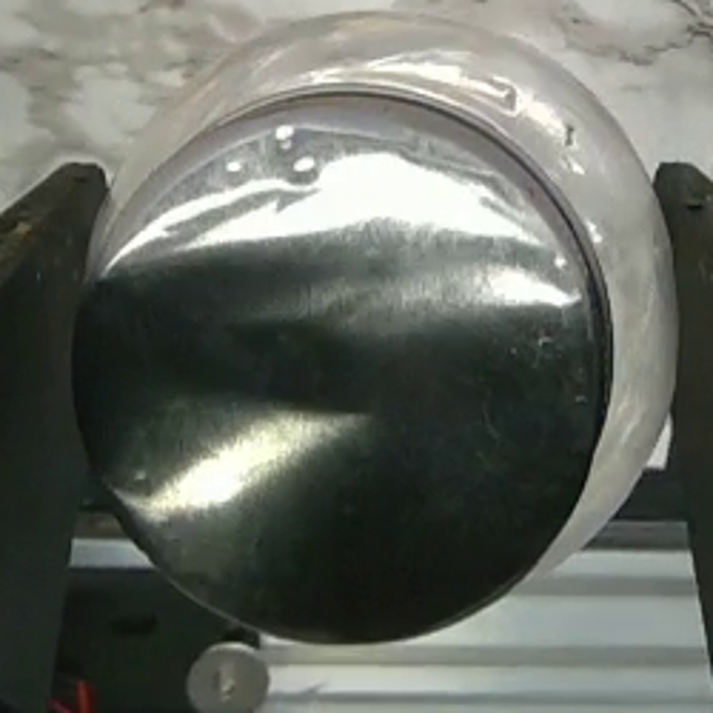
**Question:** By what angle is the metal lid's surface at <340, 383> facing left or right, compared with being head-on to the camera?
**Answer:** Left by 8°.

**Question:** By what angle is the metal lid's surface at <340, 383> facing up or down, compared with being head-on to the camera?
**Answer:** Down by 17°.

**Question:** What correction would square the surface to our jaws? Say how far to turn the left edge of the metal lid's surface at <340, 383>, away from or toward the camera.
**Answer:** Turn it toward the camera by 3°.

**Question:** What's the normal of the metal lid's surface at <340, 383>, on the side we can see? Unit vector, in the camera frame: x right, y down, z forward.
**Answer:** [-0.11, 0.27, -0.96]

